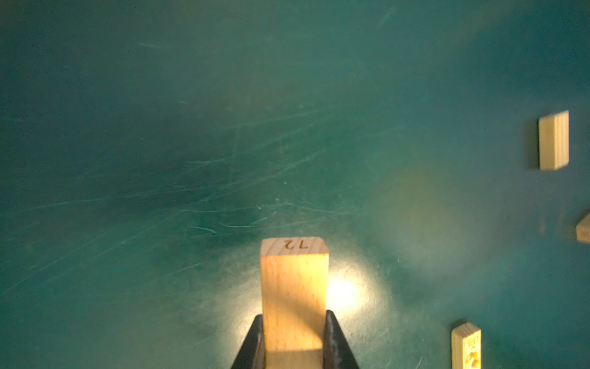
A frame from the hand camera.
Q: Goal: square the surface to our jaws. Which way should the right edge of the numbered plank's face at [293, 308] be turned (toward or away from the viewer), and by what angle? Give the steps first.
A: Normal (right, down, forward): [0.04, 0.12, -0.99]
Line between the fingertips: [1.00, 0.00, 0.03]
Result: 0 deg
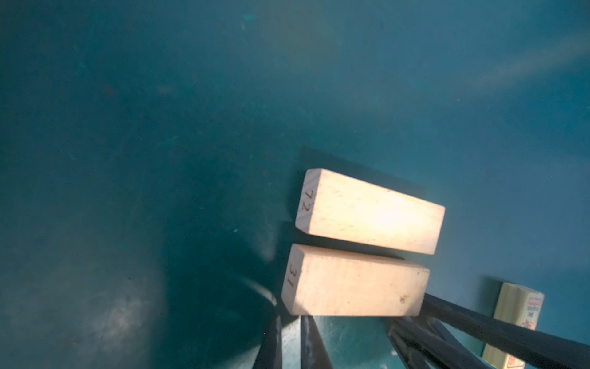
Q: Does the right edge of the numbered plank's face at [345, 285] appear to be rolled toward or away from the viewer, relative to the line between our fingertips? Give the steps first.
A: Normal (right, down, forward): [0.32, 0.05, -0.95]
Line between the fingertips: [1.00, 0.00, 0.03]
Result: away
